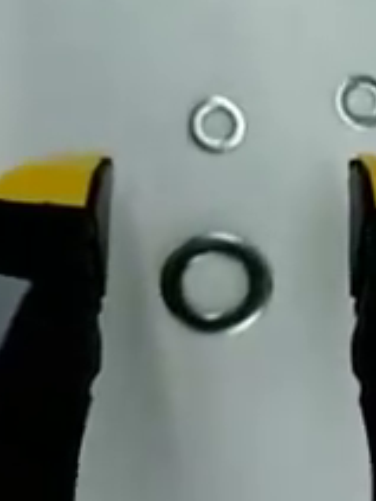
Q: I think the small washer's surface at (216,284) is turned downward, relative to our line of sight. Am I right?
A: yes
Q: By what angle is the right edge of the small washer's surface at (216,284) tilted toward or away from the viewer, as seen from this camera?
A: toward the viewer by 2°
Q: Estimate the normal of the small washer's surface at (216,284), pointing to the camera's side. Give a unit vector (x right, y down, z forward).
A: (-0.09, 0.09, -0.99)
